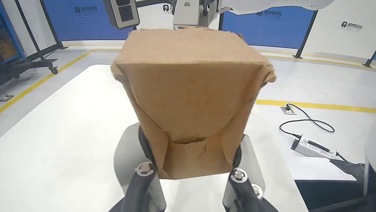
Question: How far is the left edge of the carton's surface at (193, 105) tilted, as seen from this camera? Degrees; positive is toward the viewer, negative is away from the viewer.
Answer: 7

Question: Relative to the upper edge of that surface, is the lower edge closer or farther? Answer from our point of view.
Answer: farther

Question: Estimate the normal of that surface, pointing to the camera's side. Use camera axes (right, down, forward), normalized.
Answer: [0.08, 0.59, -0.81]

